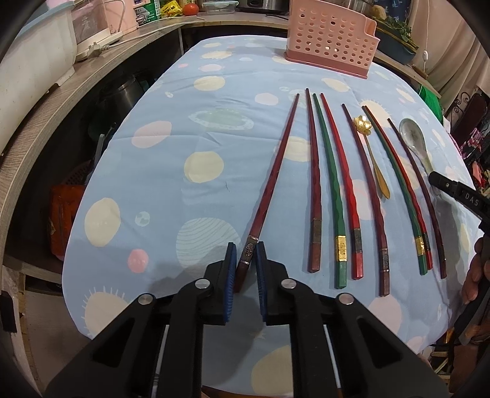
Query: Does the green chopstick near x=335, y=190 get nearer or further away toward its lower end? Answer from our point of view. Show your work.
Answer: Ends: lower x=340, y=288; upper x=313, y=93
Axis, upper to lower (right, down, forward): (-0.12, 0.88, -0.47)
Result: Nearer.
